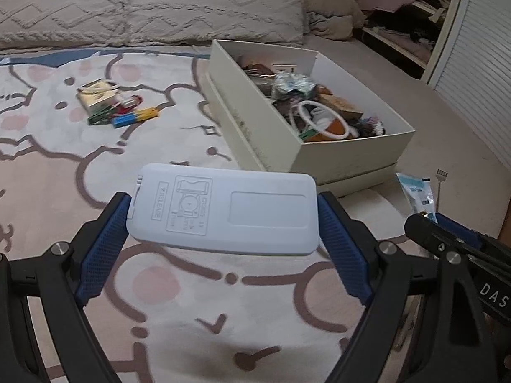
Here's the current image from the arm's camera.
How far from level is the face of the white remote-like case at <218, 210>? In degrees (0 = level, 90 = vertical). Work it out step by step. Normal (right, down, forward): x=0.11, y=-0.34, z=-0.93
Up: x=0.25, y=-0.62, z=-0.74
Result: 21 deg.
